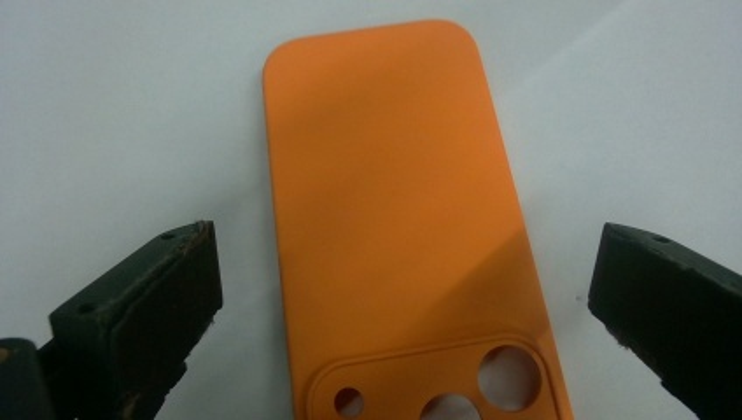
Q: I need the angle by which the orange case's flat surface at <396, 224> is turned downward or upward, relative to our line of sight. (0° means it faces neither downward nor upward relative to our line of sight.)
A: Upward by 11°.
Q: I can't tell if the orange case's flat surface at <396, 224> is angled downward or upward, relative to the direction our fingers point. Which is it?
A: Upward.
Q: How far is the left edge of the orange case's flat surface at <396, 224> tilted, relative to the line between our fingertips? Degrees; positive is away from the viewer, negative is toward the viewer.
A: 1
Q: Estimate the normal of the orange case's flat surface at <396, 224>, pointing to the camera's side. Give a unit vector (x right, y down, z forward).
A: [-0.01, -0.23, -0.97]
